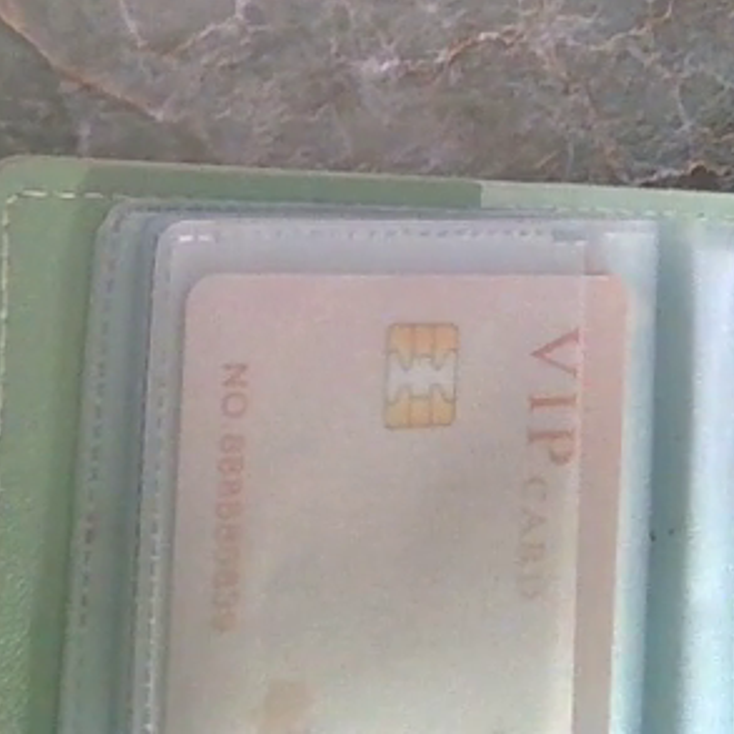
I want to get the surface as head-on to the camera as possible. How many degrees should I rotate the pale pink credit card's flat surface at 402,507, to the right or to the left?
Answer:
Turn it 28 degrees left
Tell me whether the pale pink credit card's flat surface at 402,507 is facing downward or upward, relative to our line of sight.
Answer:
Down
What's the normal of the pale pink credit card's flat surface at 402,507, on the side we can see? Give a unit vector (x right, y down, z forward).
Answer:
[0.41, 0.21, -0.89]
